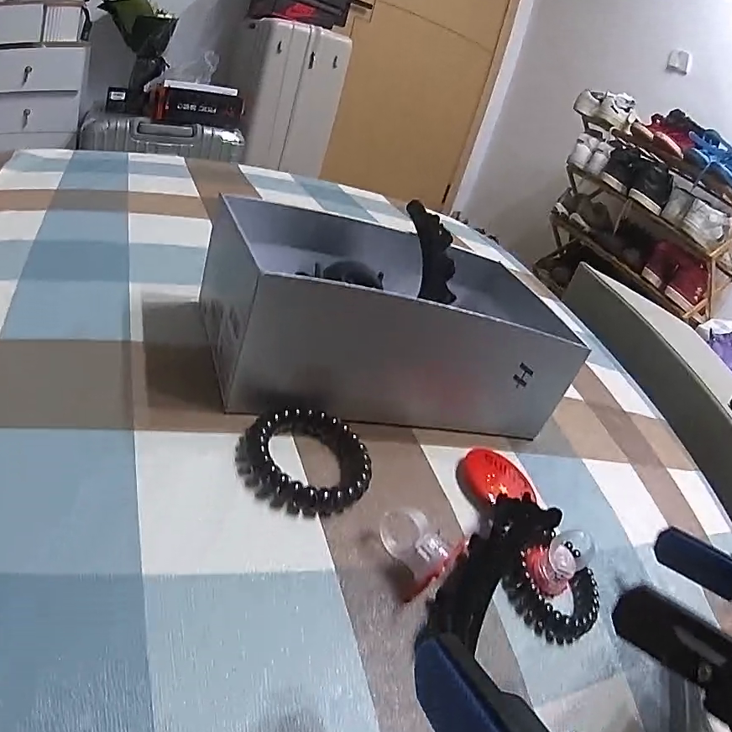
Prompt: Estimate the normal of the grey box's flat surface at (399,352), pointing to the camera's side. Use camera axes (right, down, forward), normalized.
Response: [0.33, 0.59, -0.74]

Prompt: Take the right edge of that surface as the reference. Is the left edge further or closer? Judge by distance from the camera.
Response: Closer

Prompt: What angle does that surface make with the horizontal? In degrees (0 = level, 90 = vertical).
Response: 90 degrees

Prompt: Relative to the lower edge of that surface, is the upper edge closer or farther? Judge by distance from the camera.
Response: Closer

